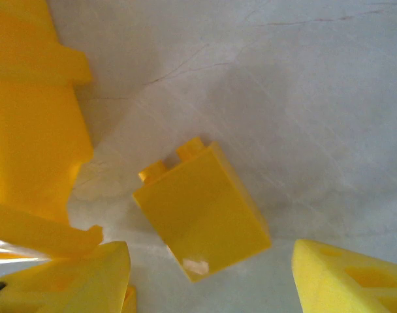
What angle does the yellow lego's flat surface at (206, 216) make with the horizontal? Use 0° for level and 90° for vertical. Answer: 1 degree
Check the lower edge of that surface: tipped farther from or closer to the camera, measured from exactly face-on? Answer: farther
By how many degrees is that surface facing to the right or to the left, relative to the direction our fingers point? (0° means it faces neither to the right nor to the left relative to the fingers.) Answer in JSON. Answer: {"direction": "left", "degrees": 7}
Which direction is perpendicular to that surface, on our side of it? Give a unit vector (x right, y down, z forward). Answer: (-0.15, 0.21, -0.97)
